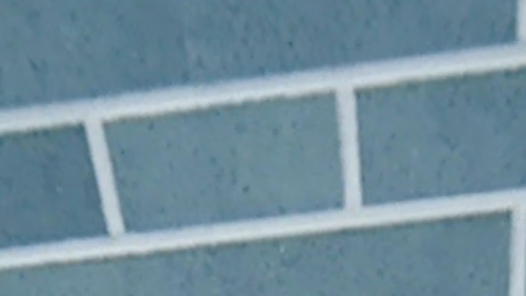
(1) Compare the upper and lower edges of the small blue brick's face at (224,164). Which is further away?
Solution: The lower edge
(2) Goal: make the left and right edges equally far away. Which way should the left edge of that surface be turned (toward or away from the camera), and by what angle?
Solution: Turn it toward the camera by 6°
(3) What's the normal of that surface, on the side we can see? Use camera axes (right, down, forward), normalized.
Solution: [-0.08, 0.23, -0.97]
